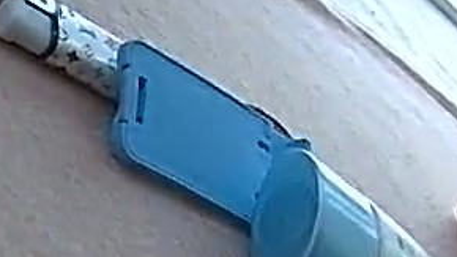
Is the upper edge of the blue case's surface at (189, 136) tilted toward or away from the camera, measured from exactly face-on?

away from the camera

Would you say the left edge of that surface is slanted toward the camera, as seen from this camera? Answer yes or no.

yes

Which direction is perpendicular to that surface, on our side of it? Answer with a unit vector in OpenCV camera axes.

(0.74, -0.24, -0.63)

